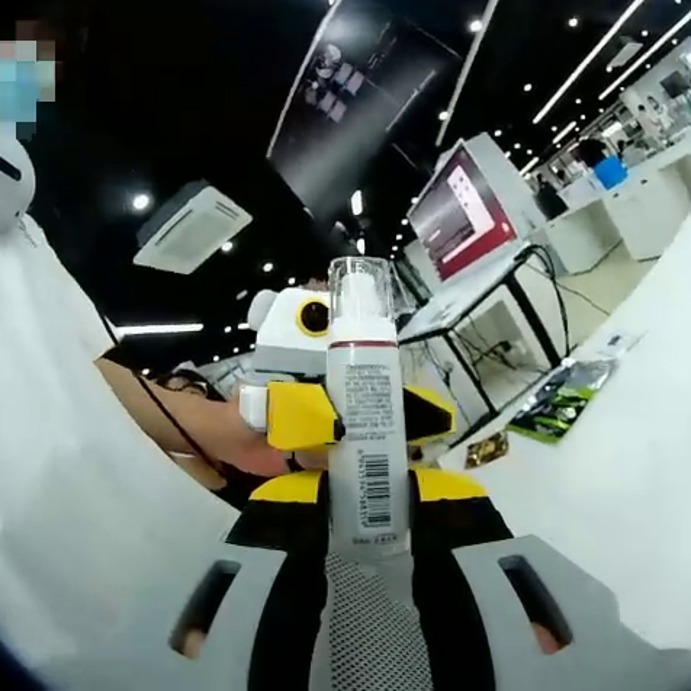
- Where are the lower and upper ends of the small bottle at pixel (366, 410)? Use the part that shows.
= (371, 561) and (361, 257)
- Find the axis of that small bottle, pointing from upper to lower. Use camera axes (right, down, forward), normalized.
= x=0.01, y=0.95, z=-0.31
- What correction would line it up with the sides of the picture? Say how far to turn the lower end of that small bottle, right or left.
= turn it left by 2°
